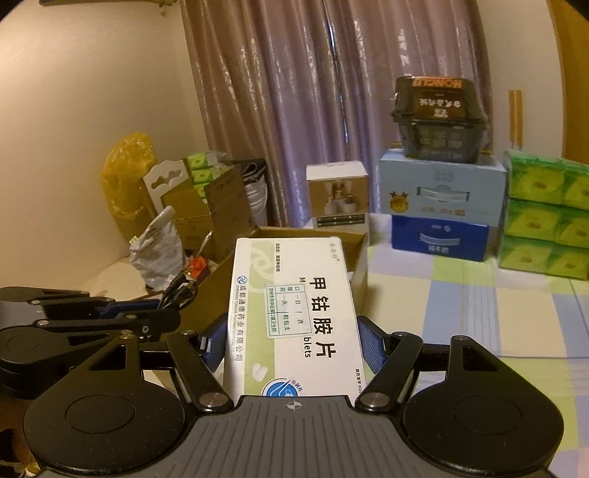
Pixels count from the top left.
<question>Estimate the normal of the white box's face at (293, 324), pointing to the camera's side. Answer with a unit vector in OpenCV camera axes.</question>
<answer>x=0.03, y=-0.70, z=-0.71</answer>
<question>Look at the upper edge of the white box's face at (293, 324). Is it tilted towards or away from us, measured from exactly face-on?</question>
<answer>Away</answer>
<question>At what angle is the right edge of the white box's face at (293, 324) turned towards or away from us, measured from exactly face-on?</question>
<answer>Away by 2 deg</answer>
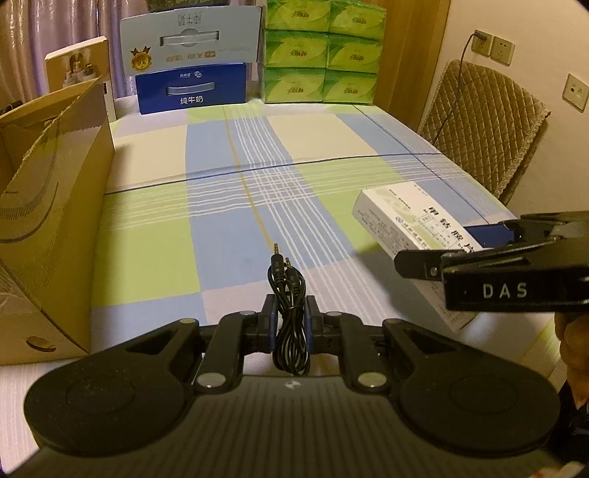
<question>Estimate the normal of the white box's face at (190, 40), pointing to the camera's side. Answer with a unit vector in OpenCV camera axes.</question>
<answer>x=0.31, y=0.71, z=-0.63</answer>
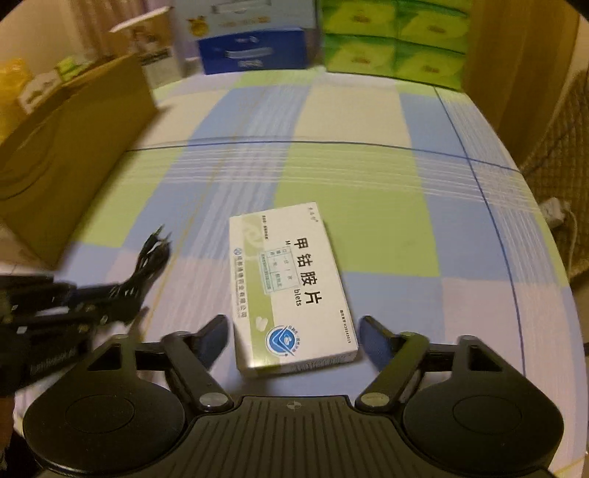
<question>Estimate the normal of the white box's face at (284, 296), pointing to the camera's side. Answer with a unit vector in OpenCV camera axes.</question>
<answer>x=-0.08, y=-0.57, z=-0.81</answer>
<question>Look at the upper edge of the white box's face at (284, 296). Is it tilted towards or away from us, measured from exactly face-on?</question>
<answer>Away</answer>
